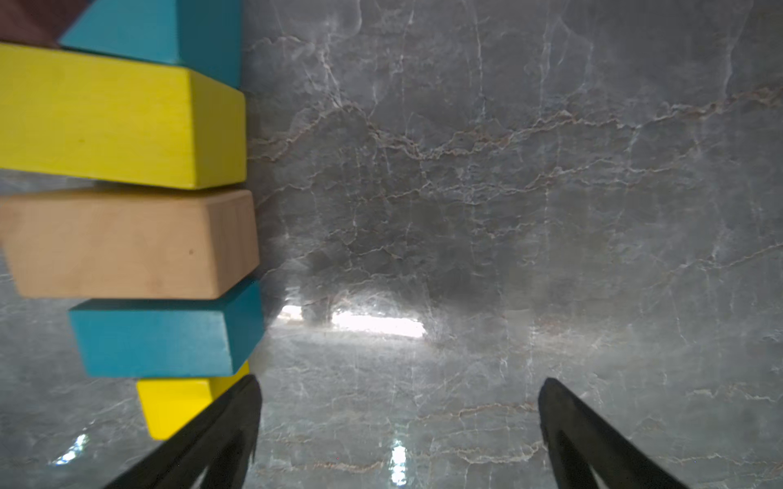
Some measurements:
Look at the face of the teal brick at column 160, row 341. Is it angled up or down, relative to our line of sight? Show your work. Normal (right, down, forward): [0.00, 0.29, -0.96]
Result: Down.
